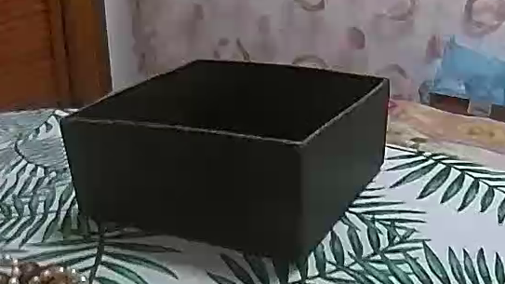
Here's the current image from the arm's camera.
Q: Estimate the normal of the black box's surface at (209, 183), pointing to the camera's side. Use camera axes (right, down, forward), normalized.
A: [-0.45, 0.35, -0.82]
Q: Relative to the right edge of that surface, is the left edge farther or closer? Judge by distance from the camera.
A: Farther.
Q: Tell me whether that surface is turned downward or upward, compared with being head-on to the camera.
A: Downward.
